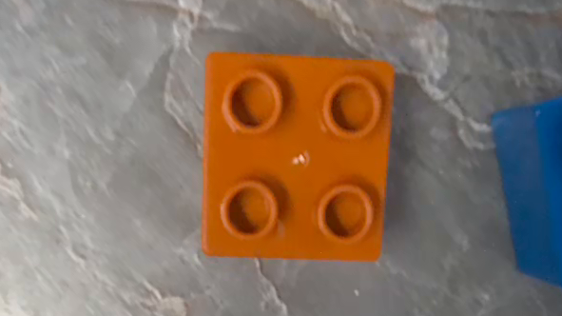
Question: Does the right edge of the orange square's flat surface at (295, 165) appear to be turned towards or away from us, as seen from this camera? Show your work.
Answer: Normal (right, down, forward): (0.15, -0.01, -0.99)
Result: away from us

